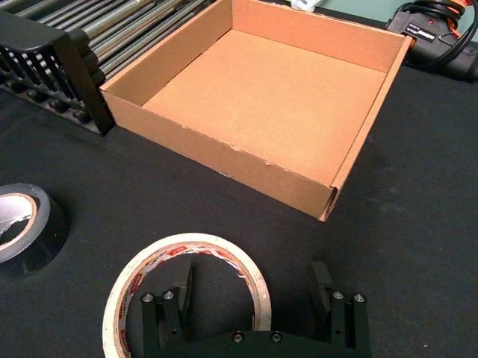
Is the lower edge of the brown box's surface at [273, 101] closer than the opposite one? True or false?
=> true
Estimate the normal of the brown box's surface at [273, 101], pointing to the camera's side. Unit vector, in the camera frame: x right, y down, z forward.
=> x=-0.04, y=-0.59, z=-0.81
